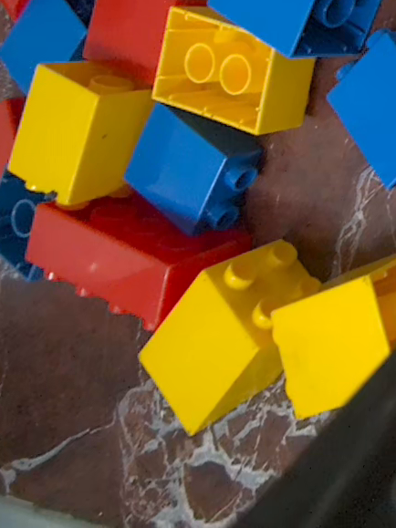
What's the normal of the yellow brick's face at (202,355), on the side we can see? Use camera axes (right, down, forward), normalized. [-0.75, 0.23, -0.62]
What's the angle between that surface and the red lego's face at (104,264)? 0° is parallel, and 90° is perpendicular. 1°
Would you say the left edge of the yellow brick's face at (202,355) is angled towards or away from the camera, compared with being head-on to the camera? away
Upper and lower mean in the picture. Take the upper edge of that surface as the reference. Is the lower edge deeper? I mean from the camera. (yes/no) yes
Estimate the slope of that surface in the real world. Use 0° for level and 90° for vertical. 0°
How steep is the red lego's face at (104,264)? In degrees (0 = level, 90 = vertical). 1°
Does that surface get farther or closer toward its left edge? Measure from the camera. farther
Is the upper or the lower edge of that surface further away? lower
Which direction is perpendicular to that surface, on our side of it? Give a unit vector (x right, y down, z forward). [-0.74, 0.23, -0.63]
